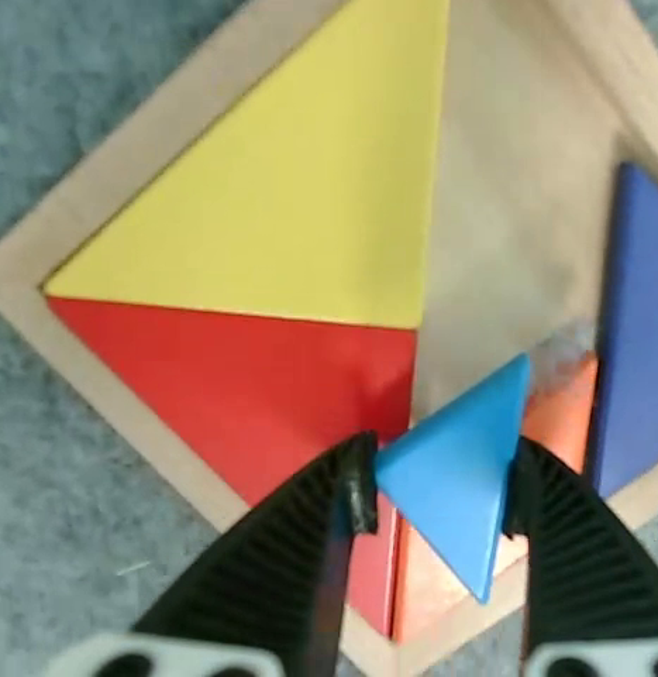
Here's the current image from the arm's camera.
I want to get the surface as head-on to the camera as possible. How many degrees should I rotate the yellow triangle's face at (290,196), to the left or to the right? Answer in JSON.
{"turn": "right", "degrees": 13}

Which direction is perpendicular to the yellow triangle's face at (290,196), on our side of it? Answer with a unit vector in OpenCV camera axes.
[-0.18, 0.24, -0.96]

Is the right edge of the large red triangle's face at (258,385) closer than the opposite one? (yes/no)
Yes

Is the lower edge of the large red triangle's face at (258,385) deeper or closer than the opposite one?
Deeper

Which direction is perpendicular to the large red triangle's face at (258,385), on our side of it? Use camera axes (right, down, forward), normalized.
[-0.17, 0.27, -0.95]

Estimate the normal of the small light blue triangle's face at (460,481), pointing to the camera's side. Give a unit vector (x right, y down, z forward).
[-0.19, 0.05, -0.98]

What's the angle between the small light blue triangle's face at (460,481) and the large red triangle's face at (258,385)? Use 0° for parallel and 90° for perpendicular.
13 degrees

